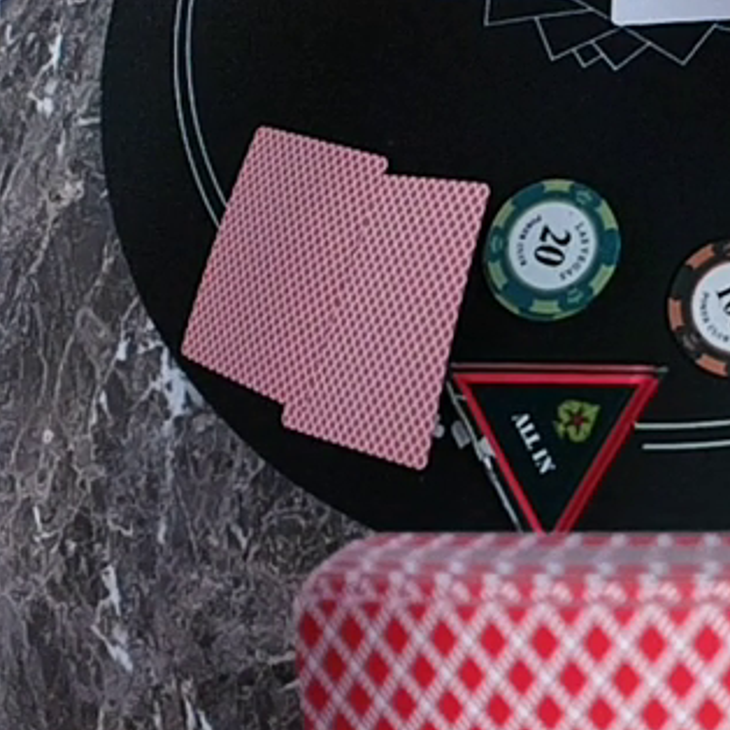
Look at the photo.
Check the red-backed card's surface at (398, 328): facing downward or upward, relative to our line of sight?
up
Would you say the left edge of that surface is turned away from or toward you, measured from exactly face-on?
away
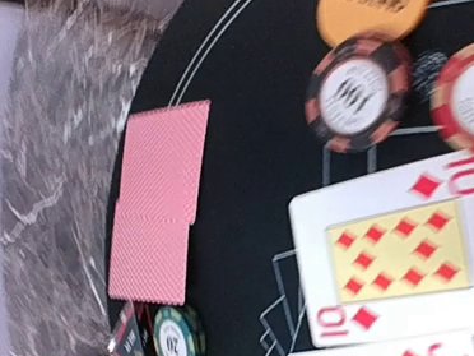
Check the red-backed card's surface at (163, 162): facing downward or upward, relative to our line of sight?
up
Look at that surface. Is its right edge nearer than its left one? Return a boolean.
true
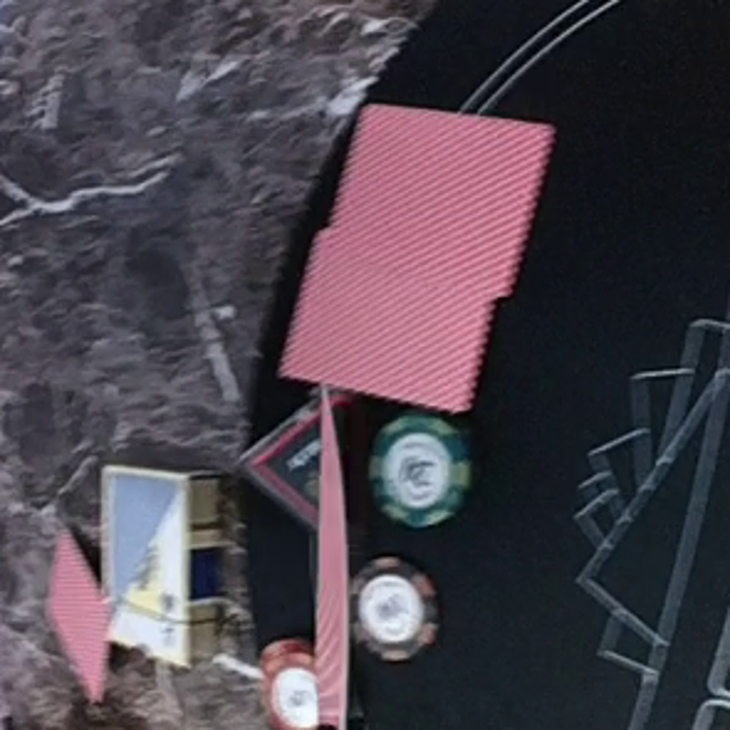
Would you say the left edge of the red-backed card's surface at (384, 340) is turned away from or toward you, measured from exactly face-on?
away
